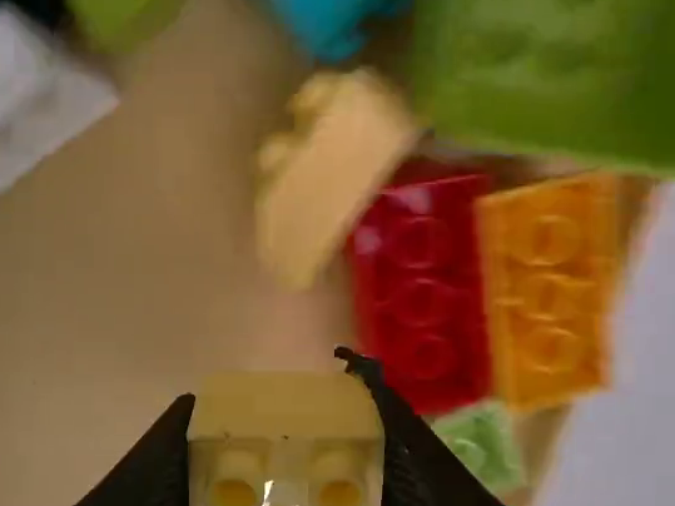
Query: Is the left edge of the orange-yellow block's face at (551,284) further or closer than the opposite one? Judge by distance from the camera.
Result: Closer.
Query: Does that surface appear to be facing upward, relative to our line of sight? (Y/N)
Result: N
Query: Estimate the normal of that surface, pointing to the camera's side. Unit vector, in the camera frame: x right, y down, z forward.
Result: x=0.20, y=0.30, z=-0.93
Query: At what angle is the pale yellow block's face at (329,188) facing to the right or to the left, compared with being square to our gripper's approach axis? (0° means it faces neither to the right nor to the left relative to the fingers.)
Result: 3 degrees to the right.
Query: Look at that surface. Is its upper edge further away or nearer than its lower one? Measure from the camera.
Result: Nearer.
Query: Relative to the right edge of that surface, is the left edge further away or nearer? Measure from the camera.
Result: Nearer.
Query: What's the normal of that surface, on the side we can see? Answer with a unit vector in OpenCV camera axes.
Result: x=0.16, y=0.30, z=-0.94
